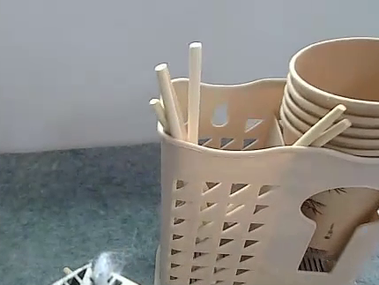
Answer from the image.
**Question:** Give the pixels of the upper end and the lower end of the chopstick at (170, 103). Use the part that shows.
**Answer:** (160, 64) and (180, 141)

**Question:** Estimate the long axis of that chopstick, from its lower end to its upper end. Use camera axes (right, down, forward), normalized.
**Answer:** x=-0.21, y=-0.82, z=-0.53

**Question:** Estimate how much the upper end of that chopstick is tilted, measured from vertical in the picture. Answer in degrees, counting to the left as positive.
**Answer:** 14

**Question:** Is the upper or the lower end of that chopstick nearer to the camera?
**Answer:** the upper end

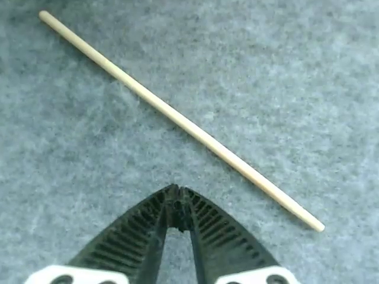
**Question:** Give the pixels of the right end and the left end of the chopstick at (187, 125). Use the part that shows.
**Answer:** (323, 229) and (39, 13)

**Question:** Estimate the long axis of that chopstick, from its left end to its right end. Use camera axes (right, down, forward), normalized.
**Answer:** x=0.78, y=0.60, z=-0.15

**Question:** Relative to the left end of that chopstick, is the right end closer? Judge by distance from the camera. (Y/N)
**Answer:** Y

